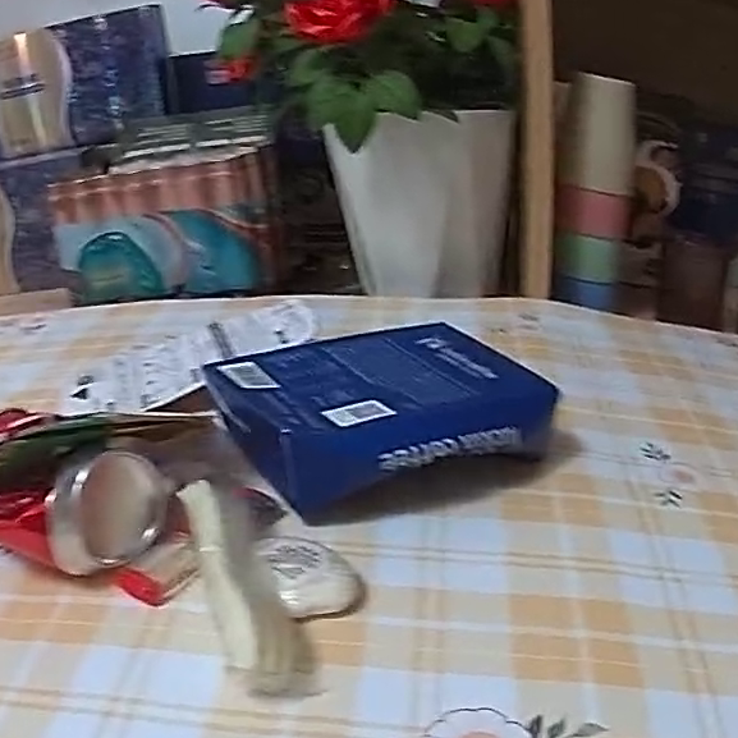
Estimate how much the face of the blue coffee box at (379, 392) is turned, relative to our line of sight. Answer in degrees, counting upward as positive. 66
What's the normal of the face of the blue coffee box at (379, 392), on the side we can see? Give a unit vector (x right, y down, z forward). [-0.02, -0.92, -0.39]
